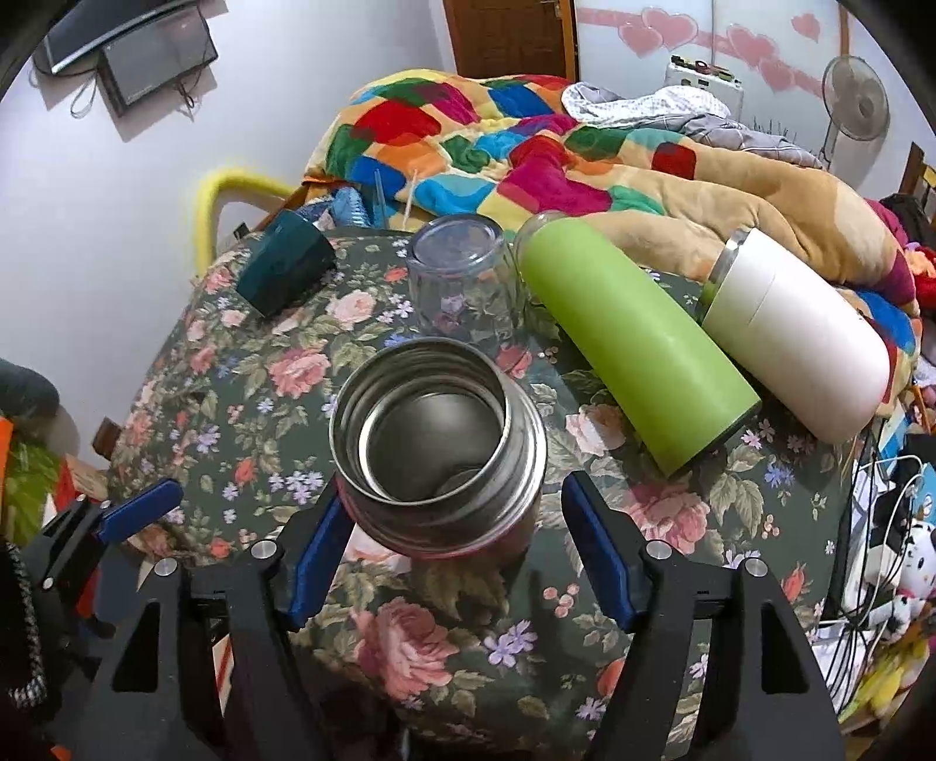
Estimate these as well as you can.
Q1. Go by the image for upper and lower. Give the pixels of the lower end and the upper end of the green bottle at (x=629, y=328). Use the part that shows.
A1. (x=720, y=444) and (x=524, y=225)

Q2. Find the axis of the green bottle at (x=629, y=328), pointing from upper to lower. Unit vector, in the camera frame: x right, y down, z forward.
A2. x=0.41, y=0.74, z=-0.54

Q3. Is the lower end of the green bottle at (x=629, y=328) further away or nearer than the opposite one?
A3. nearer

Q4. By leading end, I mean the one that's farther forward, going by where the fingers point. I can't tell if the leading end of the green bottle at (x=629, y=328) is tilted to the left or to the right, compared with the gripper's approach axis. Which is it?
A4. to the left

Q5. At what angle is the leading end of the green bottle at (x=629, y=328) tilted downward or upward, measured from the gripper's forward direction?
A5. upward by 39 degrees

